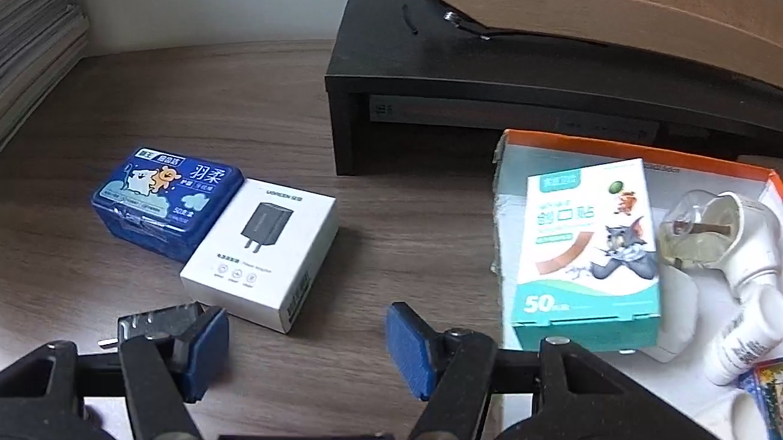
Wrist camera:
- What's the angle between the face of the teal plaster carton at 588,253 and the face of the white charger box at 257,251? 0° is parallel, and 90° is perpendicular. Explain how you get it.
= Normal (right, down, forward): [-0.44, -0.67, -0.60]
Other normal: [0.04, -0.65, -0.76]
Result: 29°
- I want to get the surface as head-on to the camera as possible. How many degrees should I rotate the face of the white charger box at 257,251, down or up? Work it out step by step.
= Normal (right, down, forward): [0.04, -0.65, -0.76]
Result: turn it down by 37°
